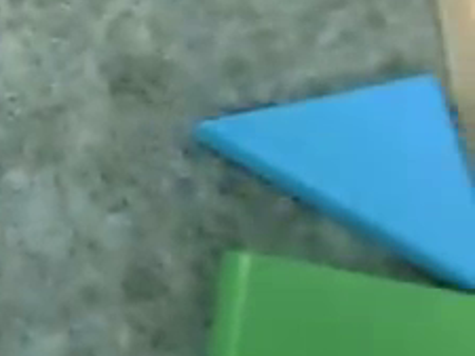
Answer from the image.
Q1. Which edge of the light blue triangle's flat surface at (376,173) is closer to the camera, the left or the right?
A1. Left

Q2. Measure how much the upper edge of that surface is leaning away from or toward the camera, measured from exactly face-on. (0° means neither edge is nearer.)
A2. Away by 6°

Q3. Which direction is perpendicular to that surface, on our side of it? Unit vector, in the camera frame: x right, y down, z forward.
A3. x=0.20, y=-0.08, z=-0.98

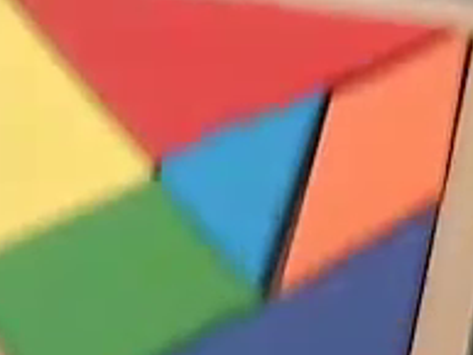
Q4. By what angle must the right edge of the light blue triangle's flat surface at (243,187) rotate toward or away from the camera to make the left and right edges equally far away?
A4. Turn it away from the camera by 8°

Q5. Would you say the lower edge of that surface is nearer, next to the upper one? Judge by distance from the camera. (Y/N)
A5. Y

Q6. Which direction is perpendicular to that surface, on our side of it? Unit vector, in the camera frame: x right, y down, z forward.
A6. x=-0.11, y=-0.59, z=-0.80

